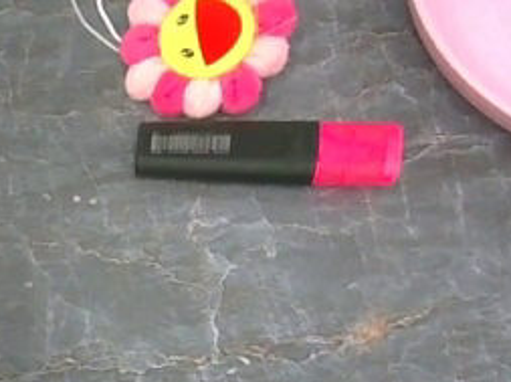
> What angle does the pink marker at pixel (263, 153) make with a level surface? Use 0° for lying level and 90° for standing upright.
3°
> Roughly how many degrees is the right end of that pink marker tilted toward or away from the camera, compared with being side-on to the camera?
7° away
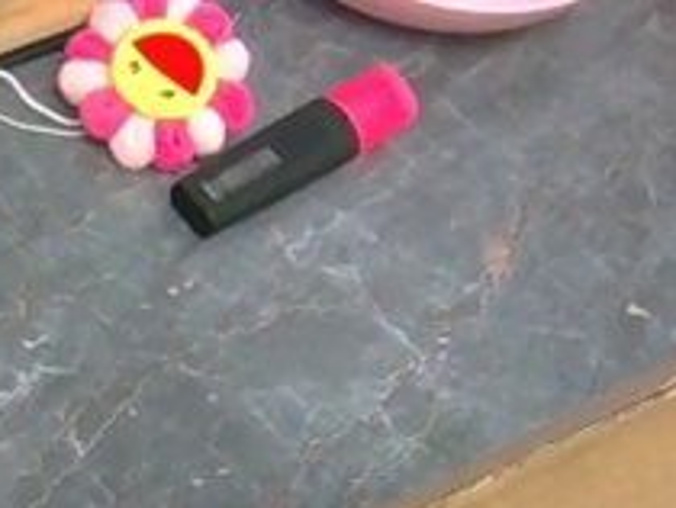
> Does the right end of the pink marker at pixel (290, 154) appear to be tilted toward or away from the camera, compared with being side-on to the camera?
Away
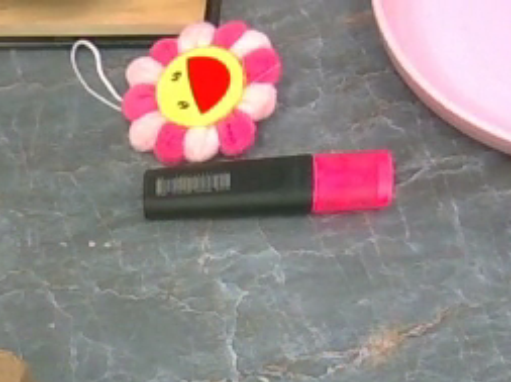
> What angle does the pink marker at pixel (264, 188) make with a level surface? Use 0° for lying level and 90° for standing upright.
3°
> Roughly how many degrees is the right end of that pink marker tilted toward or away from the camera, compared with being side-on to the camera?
5° away
